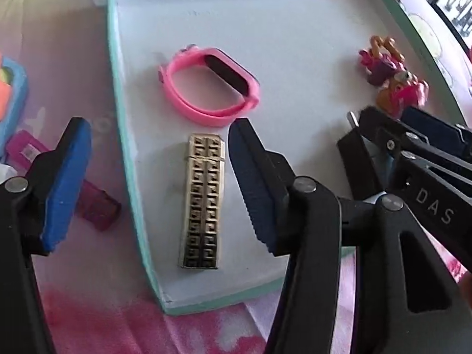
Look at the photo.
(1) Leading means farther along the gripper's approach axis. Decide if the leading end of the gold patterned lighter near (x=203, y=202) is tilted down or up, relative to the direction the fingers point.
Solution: Up
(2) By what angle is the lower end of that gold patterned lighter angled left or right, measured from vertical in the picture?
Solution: 5 deg left
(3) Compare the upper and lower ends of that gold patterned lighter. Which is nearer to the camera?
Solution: Lower
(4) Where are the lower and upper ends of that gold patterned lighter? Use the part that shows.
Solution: (x=195, y=269) and (x=208, y=134)
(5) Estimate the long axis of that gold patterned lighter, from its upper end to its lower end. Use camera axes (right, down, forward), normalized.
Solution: (-0.02, 0.97, -0.24)
